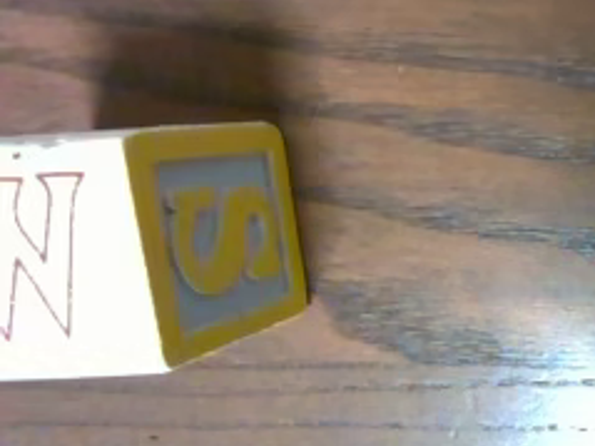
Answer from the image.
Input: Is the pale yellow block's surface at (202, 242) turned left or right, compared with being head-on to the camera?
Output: right
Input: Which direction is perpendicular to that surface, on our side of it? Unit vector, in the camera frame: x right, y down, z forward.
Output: (0.84, -0.07, -0.54)
